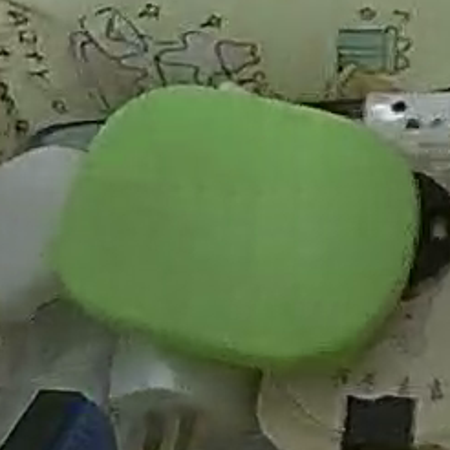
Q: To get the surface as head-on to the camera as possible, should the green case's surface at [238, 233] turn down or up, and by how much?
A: turn it 27 degrees down
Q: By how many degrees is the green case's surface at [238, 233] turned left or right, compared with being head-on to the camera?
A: 10 degrees left
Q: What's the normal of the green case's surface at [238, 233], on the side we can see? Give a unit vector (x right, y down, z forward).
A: [-0.17, -0.46, -0.87]
